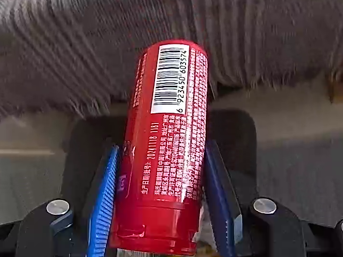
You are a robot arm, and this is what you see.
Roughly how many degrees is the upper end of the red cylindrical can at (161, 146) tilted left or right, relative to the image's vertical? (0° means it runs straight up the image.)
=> right by 7°
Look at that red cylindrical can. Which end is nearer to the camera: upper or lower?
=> lower
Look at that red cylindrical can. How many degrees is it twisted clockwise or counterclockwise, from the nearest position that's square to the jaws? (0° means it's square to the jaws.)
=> clockwise by 10°
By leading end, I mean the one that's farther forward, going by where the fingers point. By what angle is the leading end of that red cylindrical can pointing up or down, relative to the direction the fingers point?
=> up by 47°
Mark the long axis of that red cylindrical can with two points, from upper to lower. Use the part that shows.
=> (175, 39) and (147, 252)
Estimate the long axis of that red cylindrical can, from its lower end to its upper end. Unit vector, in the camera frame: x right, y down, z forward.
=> (0.11, -0.94, 0.31)
